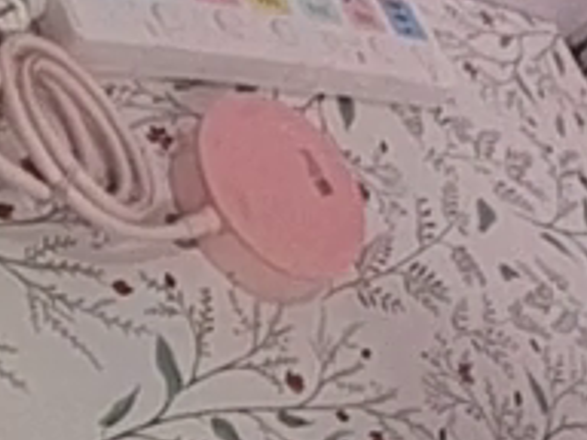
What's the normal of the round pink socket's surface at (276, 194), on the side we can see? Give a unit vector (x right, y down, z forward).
[0.60, -0.47, -0.65]

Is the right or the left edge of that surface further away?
the right edge

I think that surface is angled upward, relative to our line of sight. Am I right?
yes

